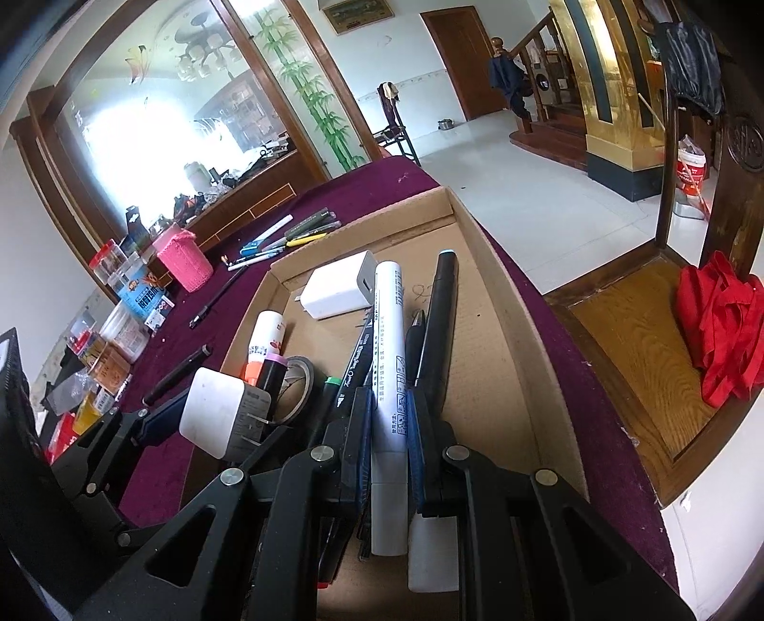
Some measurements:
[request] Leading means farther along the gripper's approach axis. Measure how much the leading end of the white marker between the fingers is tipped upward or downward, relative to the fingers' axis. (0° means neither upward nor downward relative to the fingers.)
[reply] upward by 44°
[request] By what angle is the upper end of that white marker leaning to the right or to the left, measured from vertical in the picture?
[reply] to the right by 1°
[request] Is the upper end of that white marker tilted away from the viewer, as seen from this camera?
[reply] yep
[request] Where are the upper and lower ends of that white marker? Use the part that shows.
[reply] (390, 262) and (387, 555)
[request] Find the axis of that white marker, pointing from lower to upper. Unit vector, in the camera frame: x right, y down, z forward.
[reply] x=0.02, y=-0.83, z=0.56
